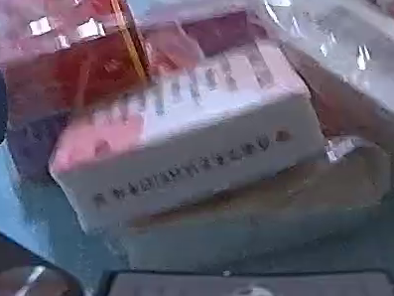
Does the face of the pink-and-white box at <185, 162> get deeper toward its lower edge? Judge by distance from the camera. yes
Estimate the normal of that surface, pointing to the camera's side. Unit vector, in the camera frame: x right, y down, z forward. (0.09, 0.47, -0.88)
